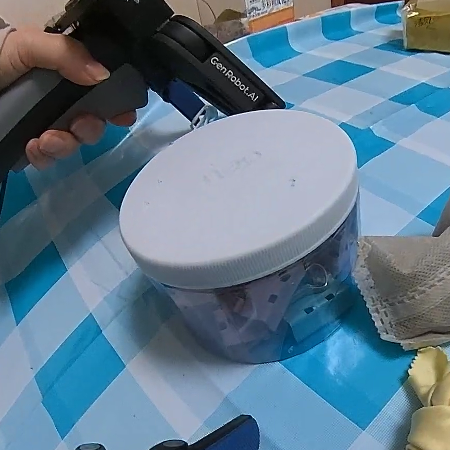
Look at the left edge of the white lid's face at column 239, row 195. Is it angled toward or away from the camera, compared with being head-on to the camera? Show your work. Normal (right, down, forward): x=-0.30, y=-0.70, z=-0.65
Result: away
